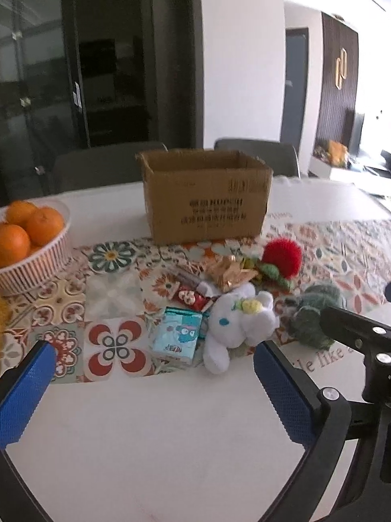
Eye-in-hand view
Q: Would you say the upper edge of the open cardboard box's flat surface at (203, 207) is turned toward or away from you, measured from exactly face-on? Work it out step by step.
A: Normal (right, down, forward): [0.25, 0.66, -0.71]
Result: toward me
